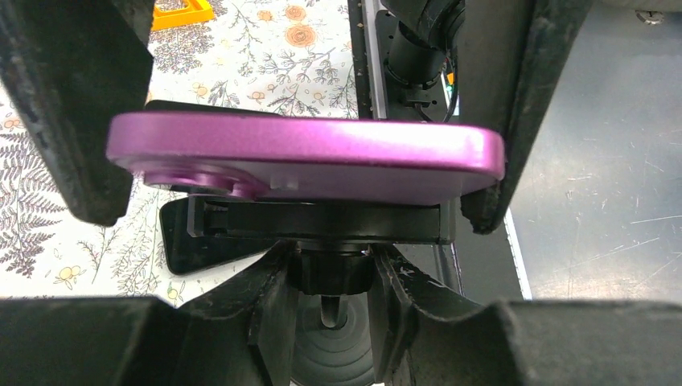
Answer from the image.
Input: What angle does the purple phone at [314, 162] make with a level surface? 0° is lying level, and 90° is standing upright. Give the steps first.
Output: Ends: right [503, 175]; left [107, 148]
Axis, left to right (right, down, forward): x=0.99, y=0.06, z=0.09
Up: x=0.09, y=-0.41, z=-0.91
Result: 1°
